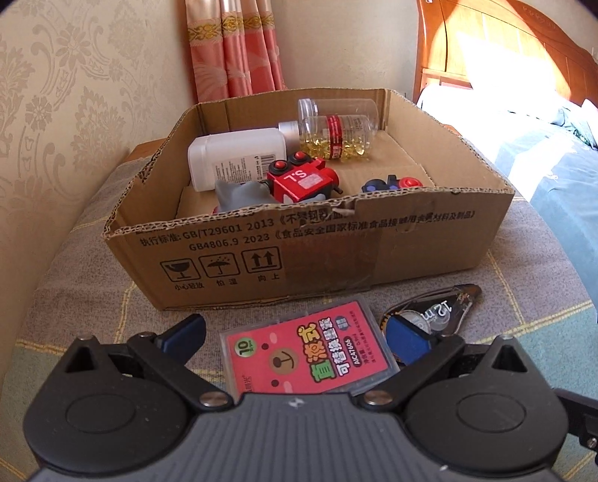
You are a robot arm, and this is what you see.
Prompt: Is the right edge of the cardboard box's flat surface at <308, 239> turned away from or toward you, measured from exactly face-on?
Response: away

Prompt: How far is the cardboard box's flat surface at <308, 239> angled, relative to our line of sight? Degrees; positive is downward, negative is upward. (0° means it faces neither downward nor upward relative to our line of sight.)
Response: 44

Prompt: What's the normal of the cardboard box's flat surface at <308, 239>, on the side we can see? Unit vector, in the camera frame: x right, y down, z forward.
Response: x=0.12, y=0.69, z=-0.71

